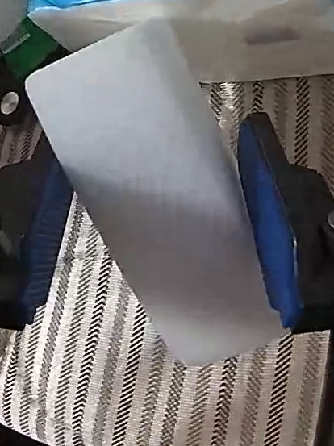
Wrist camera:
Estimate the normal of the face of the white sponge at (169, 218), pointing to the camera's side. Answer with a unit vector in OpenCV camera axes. [-0.07, 0.42, -0.90]
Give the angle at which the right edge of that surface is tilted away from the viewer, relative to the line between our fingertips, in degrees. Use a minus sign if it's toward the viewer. -5
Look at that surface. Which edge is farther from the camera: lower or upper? lower
